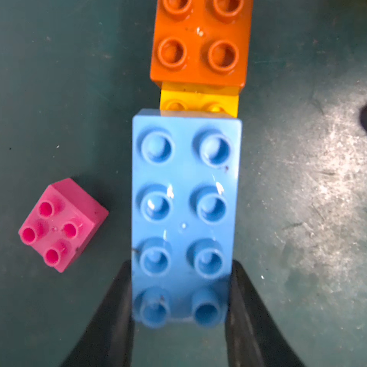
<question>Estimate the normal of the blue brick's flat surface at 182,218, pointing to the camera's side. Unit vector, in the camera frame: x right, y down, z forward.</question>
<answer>[0.01, 0.28, -0.96]</answer>
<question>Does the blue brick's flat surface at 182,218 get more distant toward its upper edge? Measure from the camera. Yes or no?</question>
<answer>no</answer>
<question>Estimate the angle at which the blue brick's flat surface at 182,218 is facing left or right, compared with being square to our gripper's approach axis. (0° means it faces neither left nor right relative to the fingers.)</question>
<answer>0°</answer>
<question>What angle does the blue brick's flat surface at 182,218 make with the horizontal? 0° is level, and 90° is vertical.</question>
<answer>8°</answer>
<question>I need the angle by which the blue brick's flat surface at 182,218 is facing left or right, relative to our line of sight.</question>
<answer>0°</answer>
